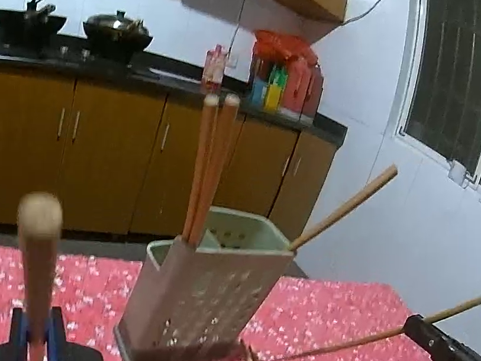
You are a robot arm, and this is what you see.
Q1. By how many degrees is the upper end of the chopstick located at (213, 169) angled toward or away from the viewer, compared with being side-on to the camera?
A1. 45 degrees toward the viewer

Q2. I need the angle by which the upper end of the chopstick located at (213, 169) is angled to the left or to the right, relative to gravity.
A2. 4 degrees to the left

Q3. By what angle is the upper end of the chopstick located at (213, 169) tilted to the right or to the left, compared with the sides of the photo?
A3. 15 degrees to the right

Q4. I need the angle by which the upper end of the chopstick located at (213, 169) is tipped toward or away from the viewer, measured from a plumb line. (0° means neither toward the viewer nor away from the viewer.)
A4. 28 degrees toward the viewer

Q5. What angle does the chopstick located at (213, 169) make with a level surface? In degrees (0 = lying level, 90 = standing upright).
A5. 62 degrees

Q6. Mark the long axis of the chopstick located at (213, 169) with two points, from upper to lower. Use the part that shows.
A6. (232, 93) and (190, 245)

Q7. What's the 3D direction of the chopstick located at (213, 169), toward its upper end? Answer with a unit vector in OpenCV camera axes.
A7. x=0.27, y=-0.68, z=-0.68

